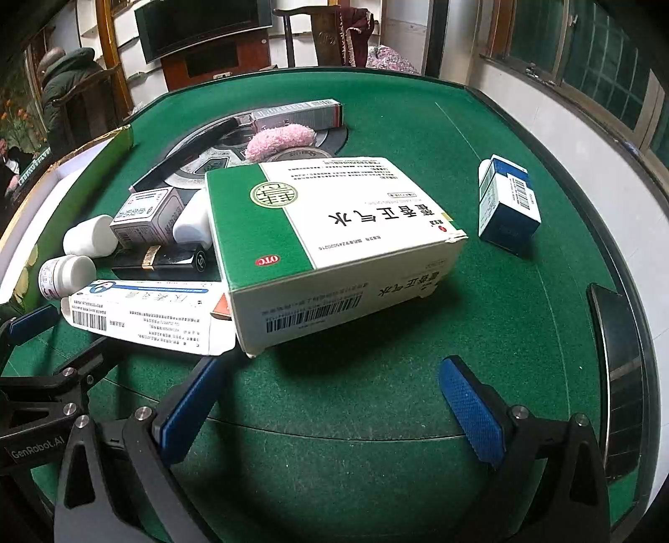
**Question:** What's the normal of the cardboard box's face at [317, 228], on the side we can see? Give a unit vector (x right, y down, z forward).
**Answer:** [0.11, -0.65, -0.75]

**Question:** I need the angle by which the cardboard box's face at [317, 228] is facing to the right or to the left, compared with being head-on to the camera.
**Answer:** Right by 6 degrees

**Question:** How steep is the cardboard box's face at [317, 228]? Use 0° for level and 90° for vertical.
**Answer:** 8 degrees

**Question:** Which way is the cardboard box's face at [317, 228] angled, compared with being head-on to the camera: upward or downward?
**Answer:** Up

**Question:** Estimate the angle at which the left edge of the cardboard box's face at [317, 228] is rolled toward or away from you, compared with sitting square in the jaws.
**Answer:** Toward by 5 degrees

